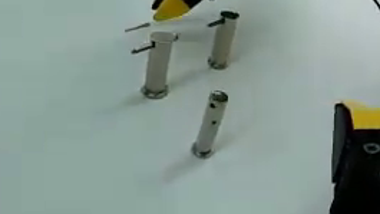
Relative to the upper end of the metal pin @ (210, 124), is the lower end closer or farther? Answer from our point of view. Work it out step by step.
Ends: lower (199, 157); upper (221, 91)
Axis, upper to lower (right, down, forward): x=-0.17, y=0.71, z=0.68
Result: Farther.
